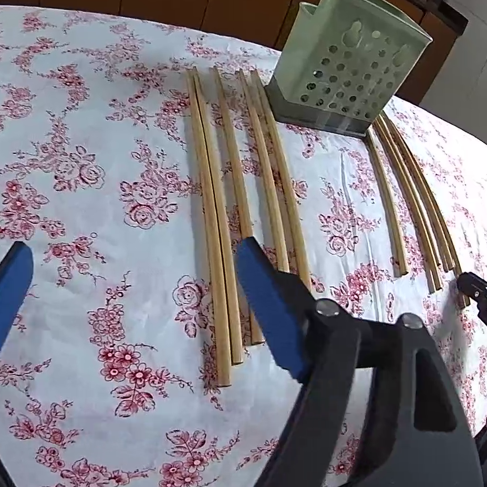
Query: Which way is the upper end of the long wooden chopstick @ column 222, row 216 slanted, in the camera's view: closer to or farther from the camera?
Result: farther
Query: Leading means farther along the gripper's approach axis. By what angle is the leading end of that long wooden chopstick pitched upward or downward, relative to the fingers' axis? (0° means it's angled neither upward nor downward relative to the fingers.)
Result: up by 32 degrees
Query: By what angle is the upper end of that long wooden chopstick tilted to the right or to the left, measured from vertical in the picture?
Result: left by 8 degrees
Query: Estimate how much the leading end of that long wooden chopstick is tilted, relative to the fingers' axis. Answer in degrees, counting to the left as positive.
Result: -2
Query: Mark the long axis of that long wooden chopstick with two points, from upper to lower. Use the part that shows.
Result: column 194, row 68 and column 237, row 364
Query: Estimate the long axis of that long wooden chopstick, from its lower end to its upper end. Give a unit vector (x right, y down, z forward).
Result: x=-0.16, y=-0.88, z=0.44
